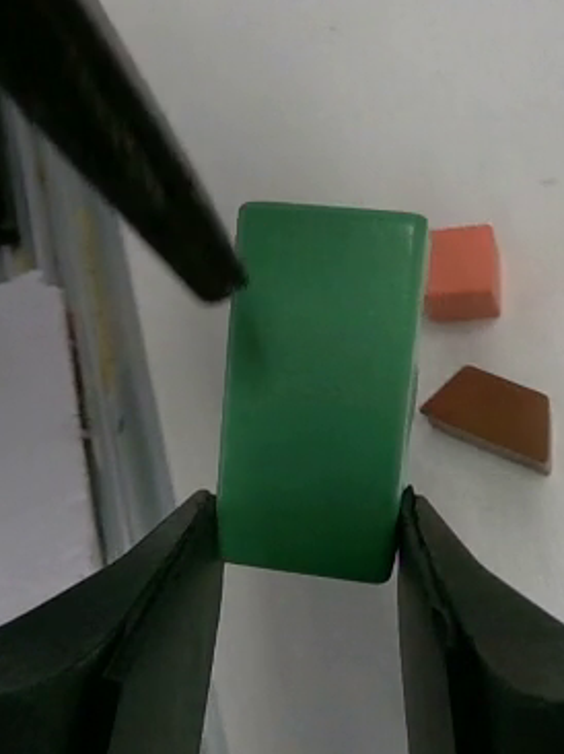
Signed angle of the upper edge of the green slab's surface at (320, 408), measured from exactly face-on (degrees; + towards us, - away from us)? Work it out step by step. Normal (right, down, forward): x=-0.17, y=0.02, z=-0.99
Result: 4
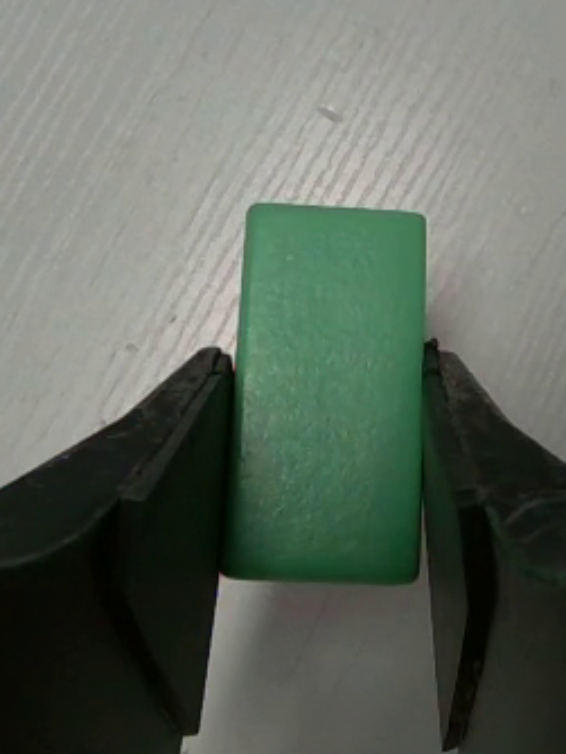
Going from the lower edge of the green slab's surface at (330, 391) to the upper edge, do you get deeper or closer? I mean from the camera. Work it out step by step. Normal (right, down, forward): x=-0.02, y=-0.19, z=-0.98
Result: deeper
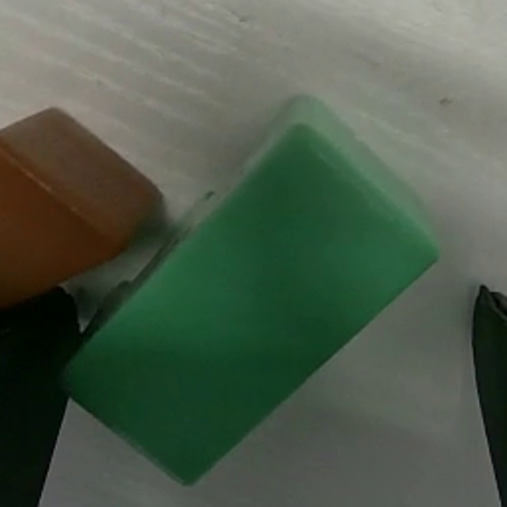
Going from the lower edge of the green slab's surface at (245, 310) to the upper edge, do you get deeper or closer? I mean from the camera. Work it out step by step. Normal (right, down, forward): x=-0.07, y=0.32, z=-0.94
Result: closer
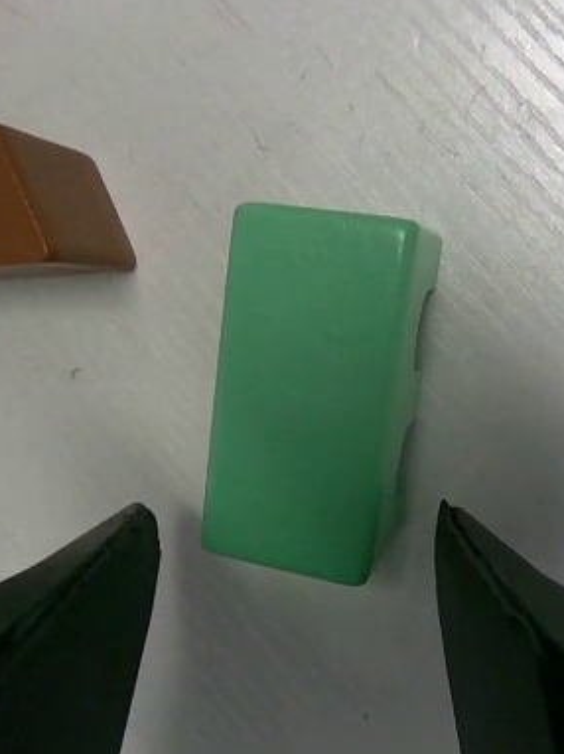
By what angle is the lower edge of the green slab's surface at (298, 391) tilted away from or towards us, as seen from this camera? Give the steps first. Normal (right, down, forward): x=-0.31, y=0.06, z=-0.95
Result: away by 4 deg
